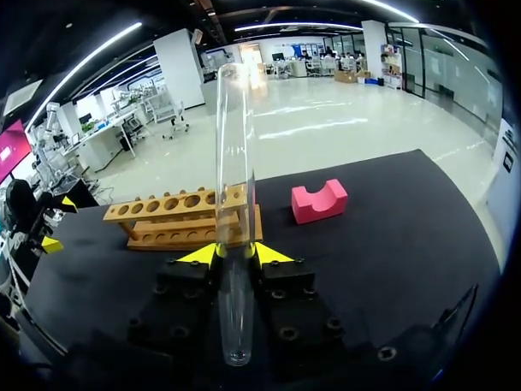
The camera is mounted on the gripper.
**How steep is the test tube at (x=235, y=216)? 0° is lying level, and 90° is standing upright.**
47°

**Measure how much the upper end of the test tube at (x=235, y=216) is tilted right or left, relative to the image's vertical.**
0°

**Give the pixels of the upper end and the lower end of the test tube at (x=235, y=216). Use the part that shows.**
(x=236, y=63) and (x=237, y=365)

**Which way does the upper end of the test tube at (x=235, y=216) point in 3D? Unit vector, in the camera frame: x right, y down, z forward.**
(-0.01, -1.00, 0.00)

